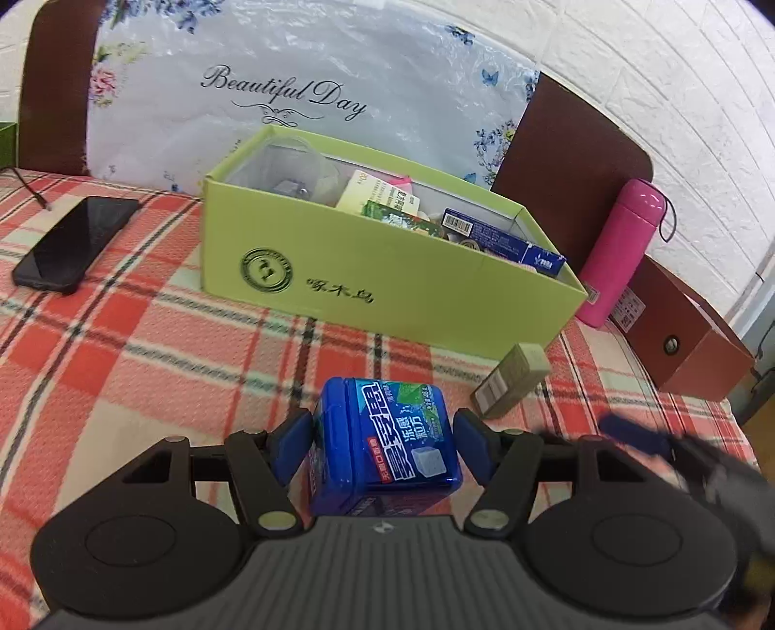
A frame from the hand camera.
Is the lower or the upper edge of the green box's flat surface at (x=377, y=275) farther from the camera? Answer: lower
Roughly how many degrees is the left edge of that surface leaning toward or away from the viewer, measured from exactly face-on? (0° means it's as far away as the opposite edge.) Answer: 0°
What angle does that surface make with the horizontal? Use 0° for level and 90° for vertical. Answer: 88°
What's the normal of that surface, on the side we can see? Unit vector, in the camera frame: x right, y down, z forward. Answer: x=0.03, y=0.67, z=-0.74
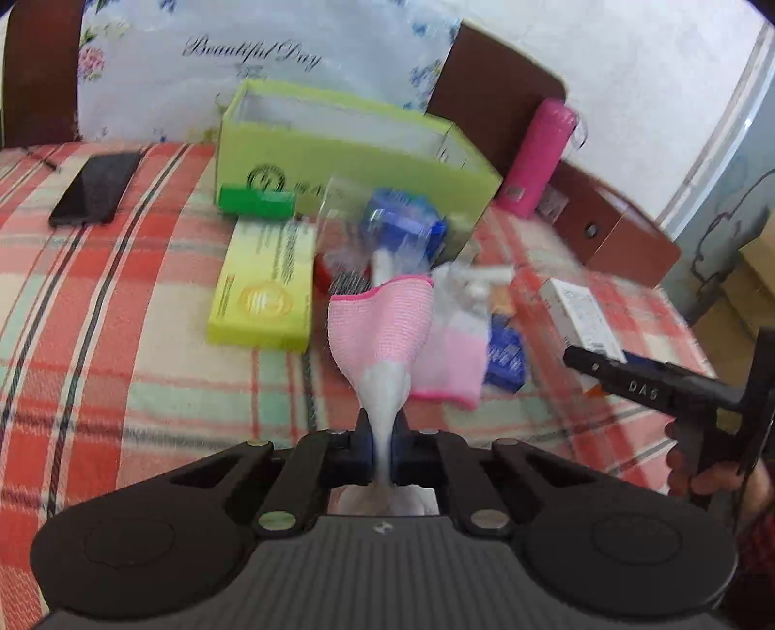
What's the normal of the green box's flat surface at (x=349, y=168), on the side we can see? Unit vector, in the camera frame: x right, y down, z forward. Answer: x=0.18, y=0.79, z=-0.59
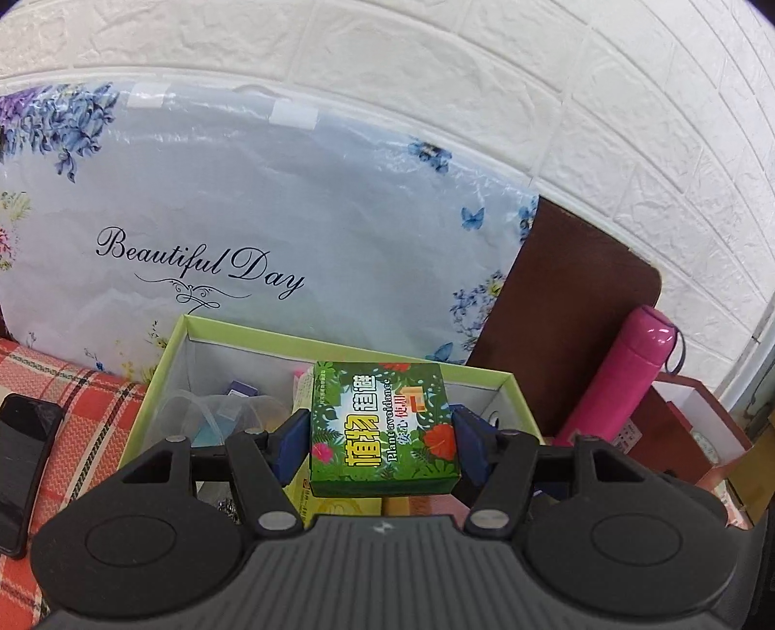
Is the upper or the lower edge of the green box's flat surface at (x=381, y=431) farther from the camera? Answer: upper
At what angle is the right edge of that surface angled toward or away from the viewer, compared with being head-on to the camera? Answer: away by 4°
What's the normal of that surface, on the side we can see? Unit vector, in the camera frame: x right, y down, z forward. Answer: x=0.07, y=-0.67, z=-0.74
